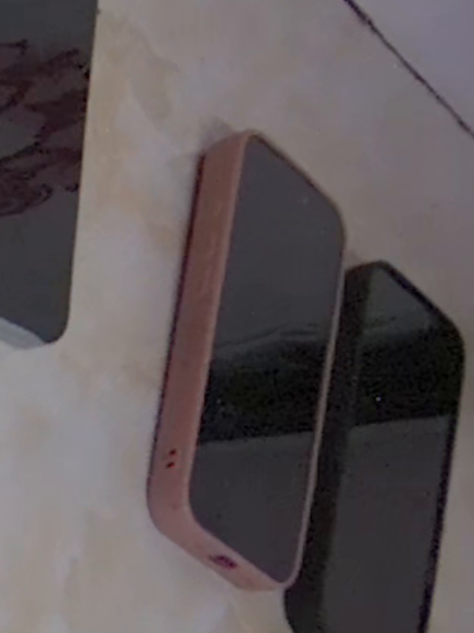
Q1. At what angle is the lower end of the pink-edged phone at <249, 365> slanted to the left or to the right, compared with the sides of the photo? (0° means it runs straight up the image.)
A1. to the left by 7 degrees

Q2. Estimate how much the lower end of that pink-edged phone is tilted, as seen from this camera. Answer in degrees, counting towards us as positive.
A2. 27

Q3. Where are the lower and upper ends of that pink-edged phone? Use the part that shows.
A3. <222, 589> and <276, 126>

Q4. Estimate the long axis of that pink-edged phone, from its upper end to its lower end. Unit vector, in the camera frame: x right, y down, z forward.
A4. (-0.01, 0.88, -0.48)

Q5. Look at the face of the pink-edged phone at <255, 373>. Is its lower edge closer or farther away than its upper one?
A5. closer

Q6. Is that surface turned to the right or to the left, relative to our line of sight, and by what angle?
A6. to the right by 68 degrees

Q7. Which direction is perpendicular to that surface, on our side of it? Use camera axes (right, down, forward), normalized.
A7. (0.91, -0.19, -0.38)

